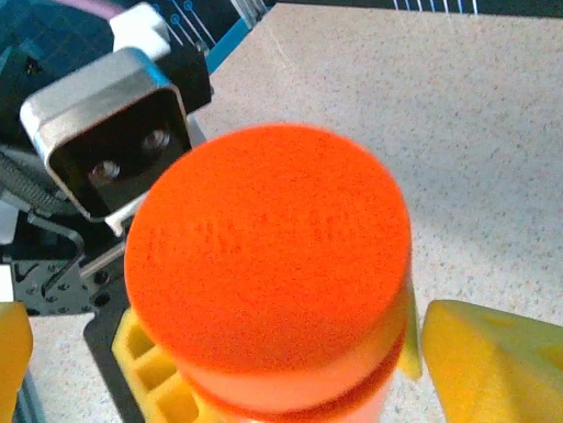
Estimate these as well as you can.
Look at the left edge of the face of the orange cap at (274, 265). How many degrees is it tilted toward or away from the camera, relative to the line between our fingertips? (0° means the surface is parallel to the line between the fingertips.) away from the camera by 15°
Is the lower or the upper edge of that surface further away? the upper edge
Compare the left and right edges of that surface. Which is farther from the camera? the left edge
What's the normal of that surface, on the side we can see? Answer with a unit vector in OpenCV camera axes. x=-0.16, y=-0.52, z=-0.84
